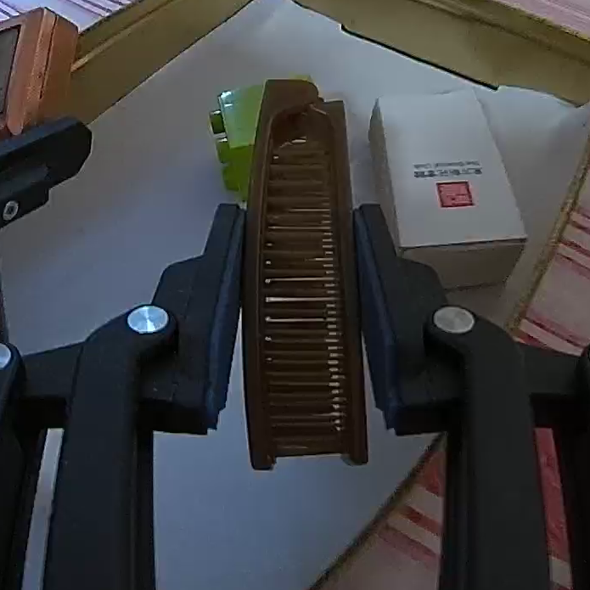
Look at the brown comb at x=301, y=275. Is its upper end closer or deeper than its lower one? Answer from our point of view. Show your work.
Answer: Ends: upper x=296, y=79; lower x=305, y=468
Axis, lower to upper (right, down, forward): (-0.01, -0.91, 0.41)
Result: Deeper.
